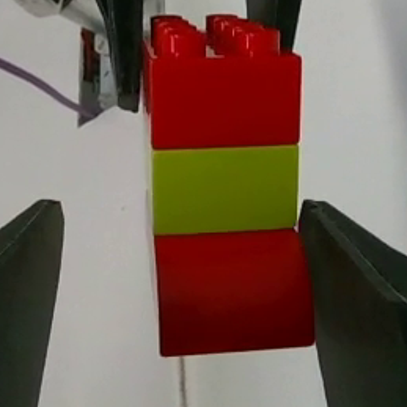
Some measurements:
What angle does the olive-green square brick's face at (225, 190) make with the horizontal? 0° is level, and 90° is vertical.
60 degrees.

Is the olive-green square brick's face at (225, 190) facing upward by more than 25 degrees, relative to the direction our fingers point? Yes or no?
Yes.

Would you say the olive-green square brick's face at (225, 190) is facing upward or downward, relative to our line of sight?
Down.

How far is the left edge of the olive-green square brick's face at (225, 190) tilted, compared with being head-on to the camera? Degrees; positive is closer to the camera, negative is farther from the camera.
10

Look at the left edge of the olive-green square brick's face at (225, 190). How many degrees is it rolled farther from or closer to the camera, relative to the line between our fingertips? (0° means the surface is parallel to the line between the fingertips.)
6 degrees closer.

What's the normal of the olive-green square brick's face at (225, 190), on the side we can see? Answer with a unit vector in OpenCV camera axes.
[0.14, 0.30, -0.94]

